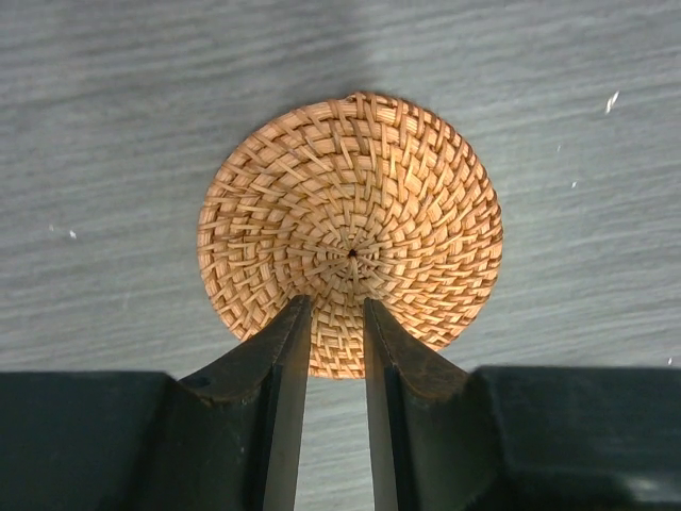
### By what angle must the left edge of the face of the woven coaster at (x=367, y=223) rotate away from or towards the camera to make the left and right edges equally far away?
Turn it 7° away from the camera.

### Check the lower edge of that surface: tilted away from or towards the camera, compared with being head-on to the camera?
Away.

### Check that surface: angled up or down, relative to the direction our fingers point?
Up.

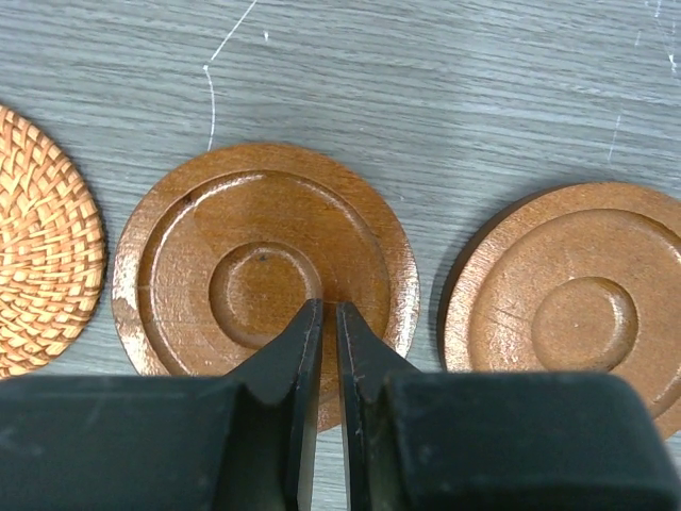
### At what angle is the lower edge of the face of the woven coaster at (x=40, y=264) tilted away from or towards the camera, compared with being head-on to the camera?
12° away.

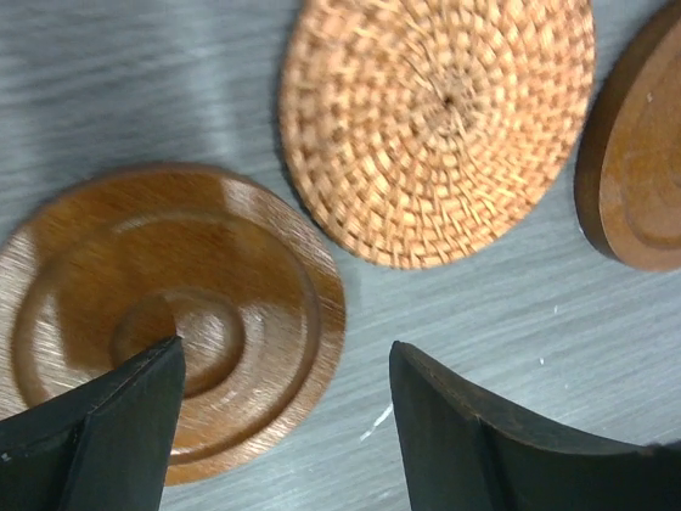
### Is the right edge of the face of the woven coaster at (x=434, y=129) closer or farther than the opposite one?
Farther.

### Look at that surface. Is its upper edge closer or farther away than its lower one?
Closer.

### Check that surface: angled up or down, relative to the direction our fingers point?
Up.

